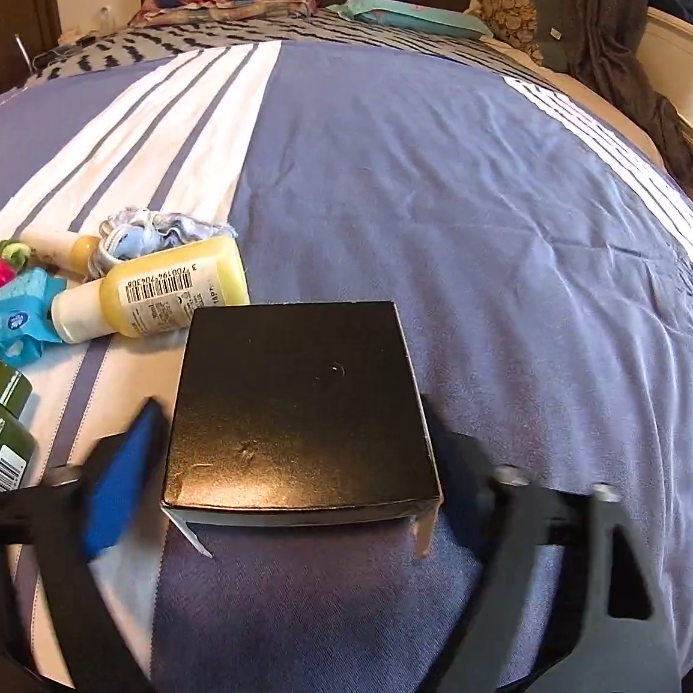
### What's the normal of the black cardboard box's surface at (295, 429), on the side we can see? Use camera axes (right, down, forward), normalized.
[0.10, -0.63, -0.77]

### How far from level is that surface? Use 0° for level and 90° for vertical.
4°

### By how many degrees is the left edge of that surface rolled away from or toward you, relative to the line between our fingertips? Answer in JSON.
{"direction": "away", "degrees": 2}

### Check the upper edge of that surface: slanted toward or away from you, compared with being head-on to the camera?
away

